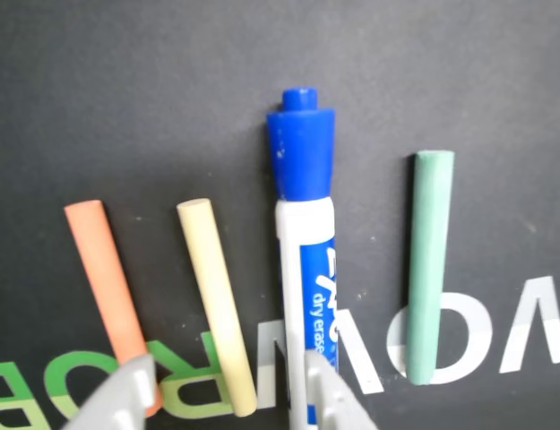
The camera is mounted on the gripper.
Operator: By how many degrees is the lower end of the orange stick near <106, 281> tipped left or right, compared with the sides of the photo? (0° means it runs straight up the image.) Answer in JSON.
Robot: {"direction": "right", "degrees": 17}
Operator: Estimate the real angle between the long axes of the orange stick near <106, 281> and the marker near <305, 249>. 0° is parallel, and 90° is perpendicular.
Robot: 5 deg
